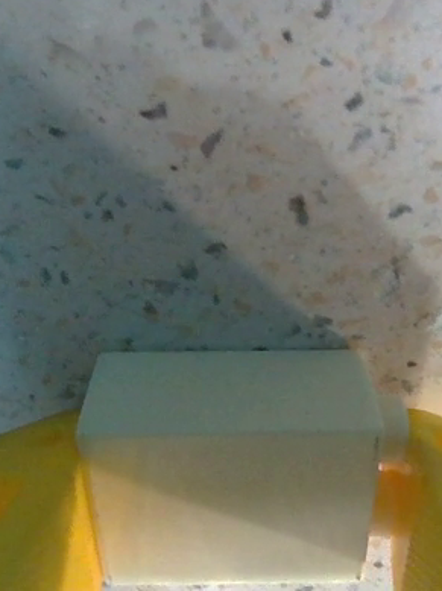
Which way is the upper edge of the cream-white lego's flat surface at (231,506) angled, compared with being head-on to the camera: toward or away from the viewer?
toward
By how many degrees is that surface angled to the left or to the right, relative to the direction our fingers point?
2 deg right
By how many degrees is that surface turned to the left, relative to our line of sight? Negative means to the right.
-1
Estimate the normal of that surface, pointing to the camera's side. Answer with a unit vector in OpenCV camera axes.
x=-0.01, y=0.49, z=-0.87
